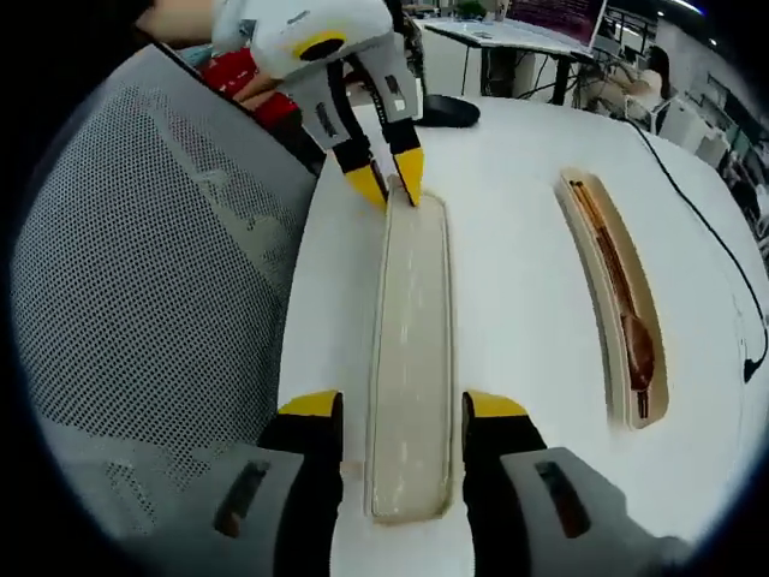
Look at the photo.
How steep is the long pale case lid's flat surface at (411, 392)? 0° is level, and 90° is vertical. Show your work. Normal (right, down, forward): x=-0.03, y=-0.36, z=-0.93
Up: x=-0.18, y=-0.44, z=-0.88
Result: 10 degrees
